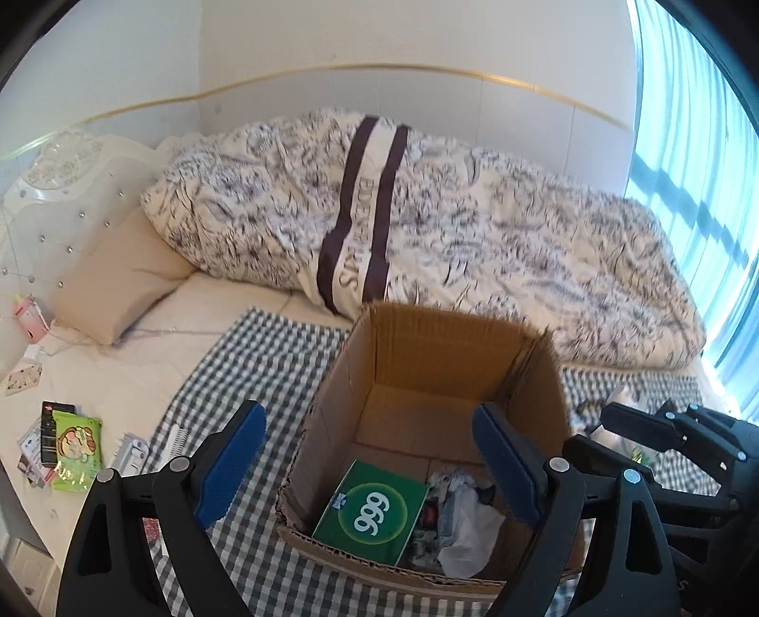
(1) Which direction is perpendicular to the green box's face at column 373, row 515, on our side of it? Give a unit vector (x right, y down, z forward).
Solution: [0.05, -0.80, -0.60]
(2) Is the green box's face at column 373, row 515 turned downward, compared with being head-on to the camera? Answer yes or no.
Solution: no
